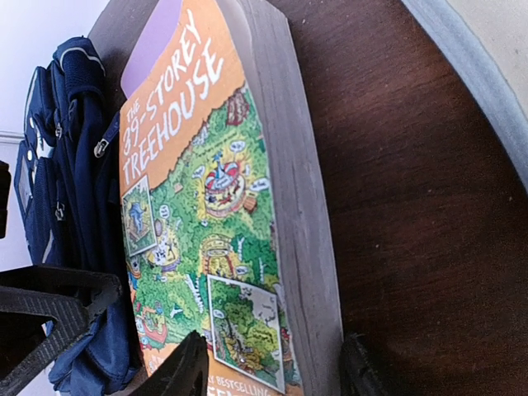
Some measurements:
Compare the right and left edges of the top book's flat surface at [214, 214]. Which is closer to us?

right

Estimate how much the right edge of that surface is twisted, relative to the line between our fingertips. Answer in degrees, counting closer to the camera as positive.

41

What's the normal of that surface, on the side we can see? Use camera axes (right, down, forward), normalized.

x=-0.68, y=0.02, z=-0.74

